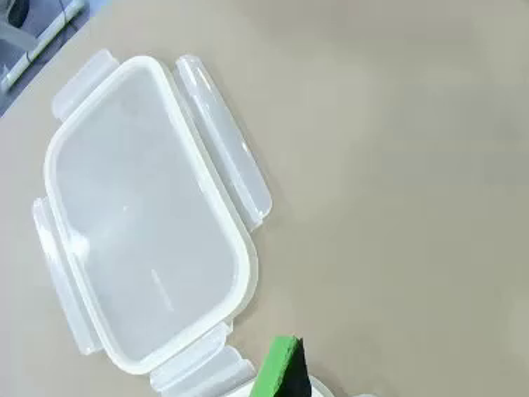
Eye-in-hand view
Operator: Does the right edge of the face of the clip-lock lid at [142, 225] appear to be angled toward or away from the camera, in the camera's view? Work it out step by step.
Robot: Normal (right, down, forward): x=-0.46, y=-0.13, z=-0.88
Result: Toward.
